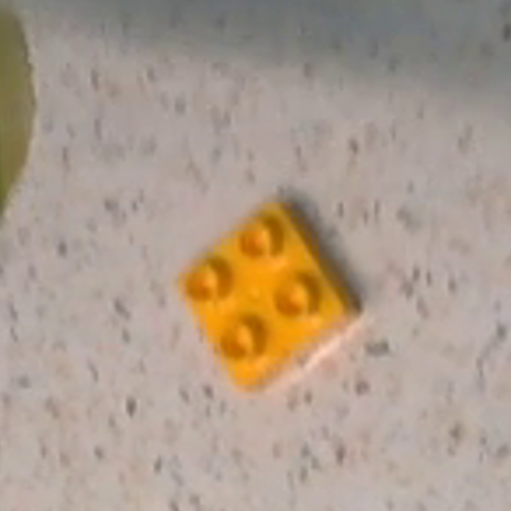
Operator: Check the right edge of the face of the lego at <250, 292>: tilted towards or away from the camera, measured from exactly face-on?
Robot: towards the camera
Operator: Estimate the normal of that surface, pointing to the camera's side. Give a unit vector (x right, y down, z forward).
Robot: x=-0.43, y=-0.08, z=-0.90
